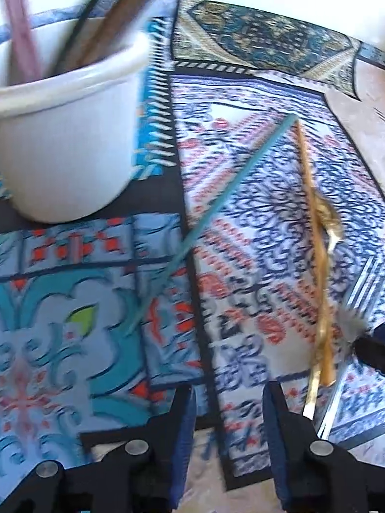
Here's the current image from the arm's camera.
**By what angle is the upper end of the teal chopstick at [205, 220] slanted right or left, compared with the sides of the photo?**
right by 37°

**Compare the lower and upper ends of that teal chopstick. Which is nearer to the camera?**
lower

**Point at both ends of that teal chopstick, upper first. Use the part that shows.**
[294, 114] and [125, 334]

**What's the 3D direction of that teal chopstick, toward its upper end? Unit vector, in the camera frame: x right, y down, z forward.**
x=0.52, y=-0.74, z=0.43

